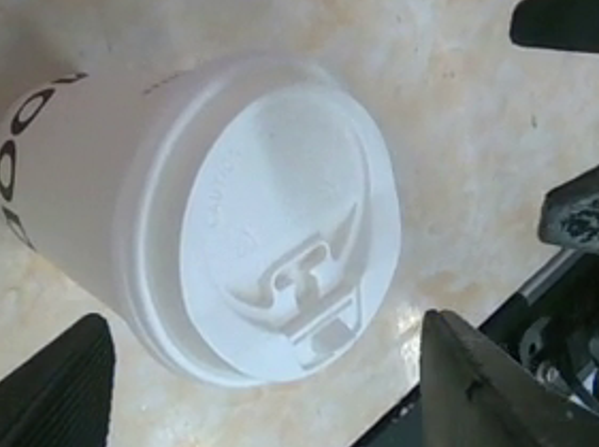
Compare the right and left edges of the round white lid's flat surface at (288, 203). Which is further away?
Right
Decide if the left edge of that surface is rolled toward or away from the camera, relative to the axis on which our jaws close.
Toward
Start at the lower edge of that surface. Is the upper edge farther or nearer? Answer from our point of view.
Nearer
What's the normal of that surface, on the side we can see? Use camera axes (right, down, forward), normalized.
[0.70, 0.22, -0.68]
